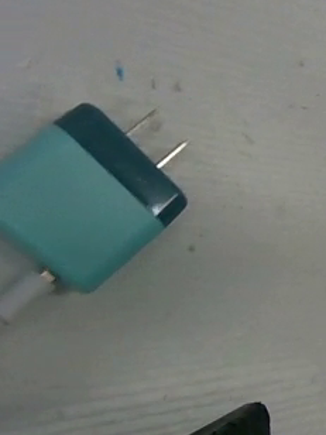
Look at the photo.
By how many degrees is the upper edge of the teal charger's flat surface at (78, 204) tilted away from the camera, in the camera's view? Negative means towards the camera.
1
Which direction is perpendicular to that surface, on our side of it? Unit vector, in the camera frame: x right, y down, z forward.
(0.22, 0.00, -0.97)
